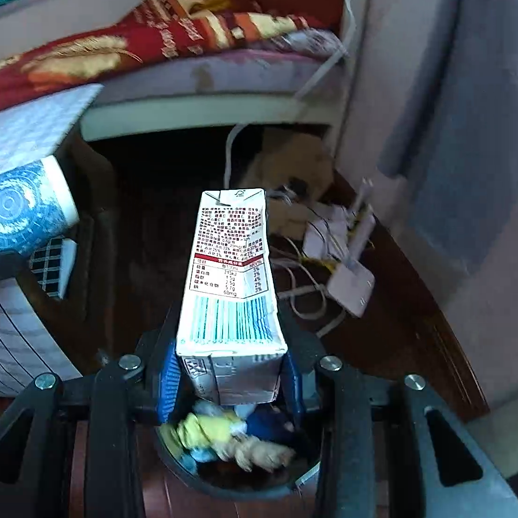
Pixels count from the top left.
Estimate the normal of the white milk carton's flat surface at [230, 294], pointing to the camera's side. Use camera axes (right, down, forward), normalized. (0.02, -0.73, -0.68)
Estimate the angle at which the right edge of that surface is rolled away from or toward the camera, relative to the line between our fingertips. Toward by 3°
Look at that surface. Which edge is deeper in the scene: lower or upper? Upper
